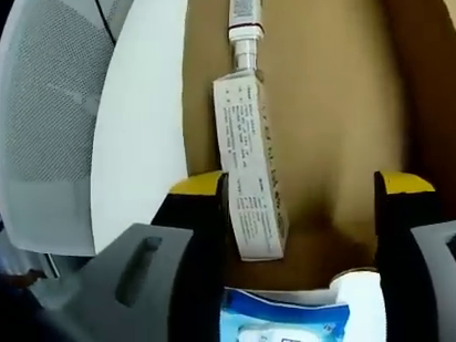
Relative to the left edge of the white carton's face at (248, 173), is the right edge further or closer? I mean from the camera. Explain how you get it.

Normal (right, down, forward): (-0.36, 0.13, -0.92)
Result: Closer

